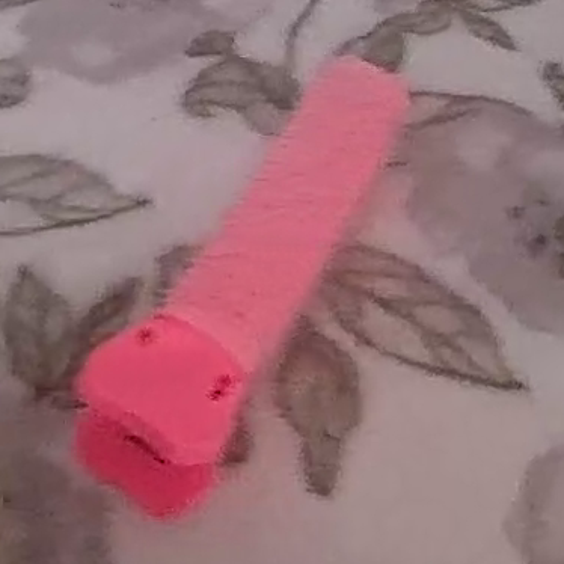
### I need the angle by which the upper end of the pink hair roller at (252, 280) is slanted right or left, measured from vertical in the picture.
right by 33 deg

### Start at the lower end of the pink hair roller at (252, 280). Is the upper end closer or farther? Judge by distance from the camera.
farther

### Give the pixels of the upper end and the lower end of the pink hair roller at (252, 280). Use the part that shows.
(380, 64) and (105, 487)

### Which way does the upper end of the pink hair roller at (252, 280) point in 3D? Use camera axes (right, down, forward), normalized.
[0.46, -0.68, 0.58]

